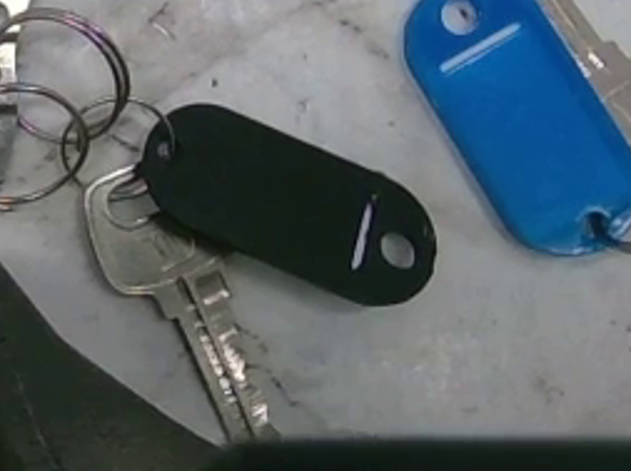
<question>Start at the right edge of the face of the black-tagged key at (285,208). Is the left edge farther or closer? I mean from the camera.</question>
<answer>Closer</answer>
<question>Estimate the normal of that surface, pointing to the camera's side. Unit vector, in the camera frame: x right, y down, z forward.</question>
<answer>(0.37, -0.10, -0.92)</answer>
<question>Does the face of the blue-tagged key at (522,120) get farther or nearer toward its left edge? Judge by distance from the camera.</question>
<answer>Nearer</answer>
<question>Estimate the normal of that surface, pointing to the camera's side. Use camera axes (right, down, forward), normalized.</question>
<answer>(0.22, 0.02, -0.97)</answer>
